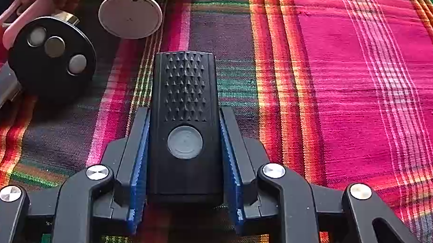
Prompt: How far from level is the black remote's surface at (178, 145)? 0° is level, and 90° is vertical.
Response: 4°

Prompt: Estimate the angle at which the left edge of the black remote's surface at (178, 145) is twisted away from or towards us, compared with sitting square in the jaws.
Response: away from us by 1°

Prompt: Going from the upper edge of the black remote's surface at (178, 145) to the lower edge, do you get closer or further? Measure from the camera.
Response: closer

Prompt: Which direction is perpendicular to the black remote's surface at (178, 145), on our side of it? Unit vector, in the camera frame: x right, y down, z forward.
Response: (0.09, -0.37, -0.92)

